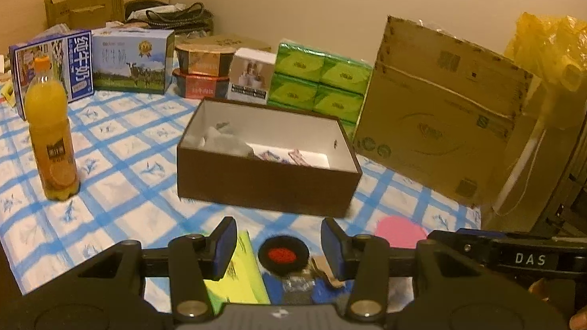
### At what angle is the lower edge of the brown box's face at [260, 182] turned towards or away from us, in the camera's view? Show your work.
Normal (right, down, forward): (0.05, 0.58, -0.81)
Result: away by 39°

